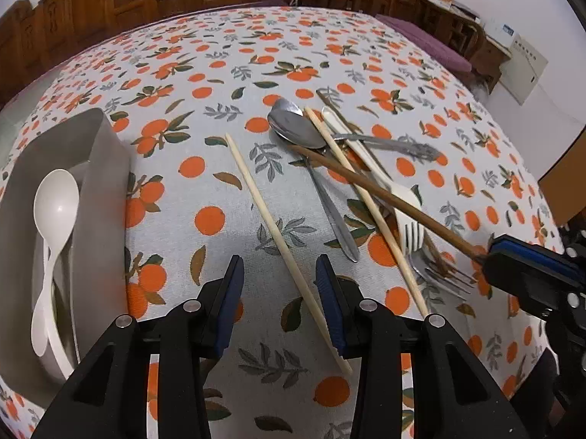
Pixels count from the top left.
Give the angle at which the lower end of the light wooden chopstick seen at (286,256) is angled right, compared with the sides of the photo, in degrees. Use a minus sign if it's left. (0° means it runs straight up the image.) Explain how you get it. Ends: lower (348,375); upper (227,133)
Result: 27
